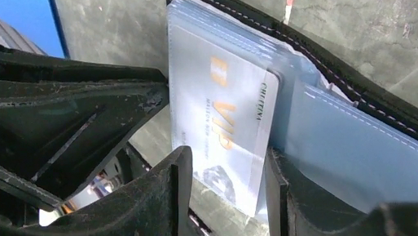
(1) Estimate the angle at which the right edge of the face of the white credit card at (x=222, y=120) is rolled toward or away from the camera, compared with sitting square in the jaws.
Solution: toward the camera by 40°
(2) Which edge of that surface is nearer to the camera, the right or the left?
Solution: the right edge
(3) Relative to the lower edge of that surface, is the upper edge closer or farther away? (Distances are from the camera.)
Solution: closer
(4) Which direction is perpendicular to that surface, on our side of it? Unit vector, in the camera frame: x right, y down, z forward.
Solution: x=-0.70, y=0.44, z=-0.55
